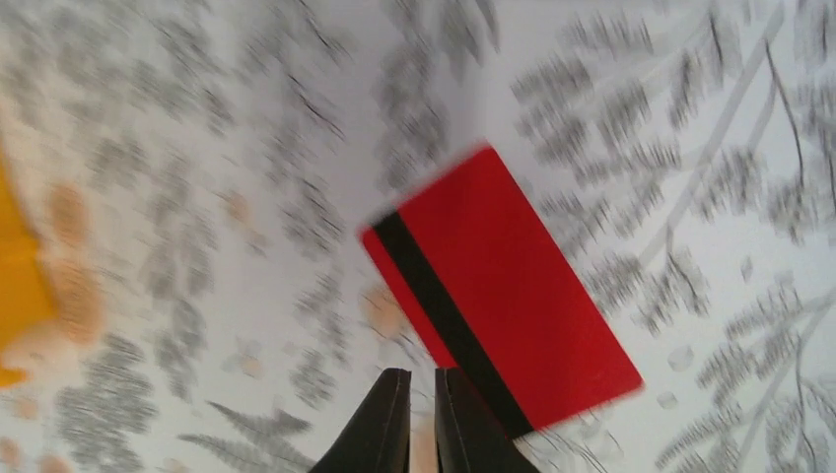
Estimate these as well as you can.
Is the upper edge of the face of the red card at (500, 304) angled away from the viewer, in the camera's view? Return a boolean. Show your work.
Normal (right, down, forward): [-0.33, 0.11, -0.94]
Result: false

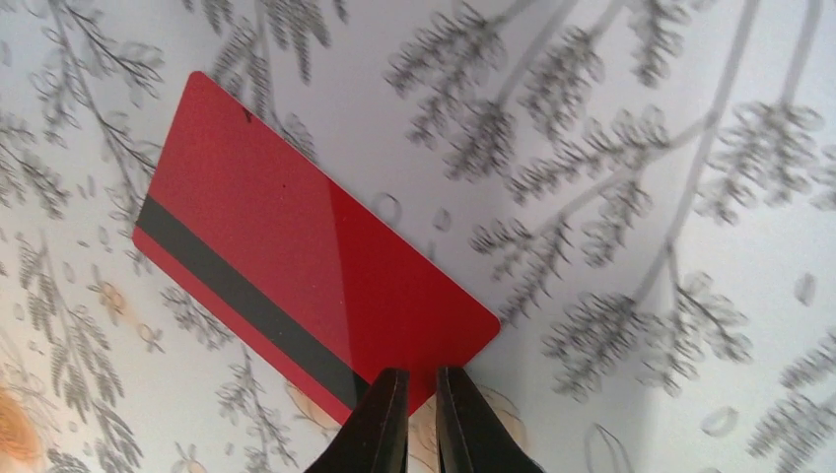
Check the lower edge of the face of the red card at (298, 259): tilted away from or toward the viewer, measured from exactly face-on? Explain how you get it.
Normal (right, down, forward): [-0.32, 0.30, -0.90]
Result: away from the viewer

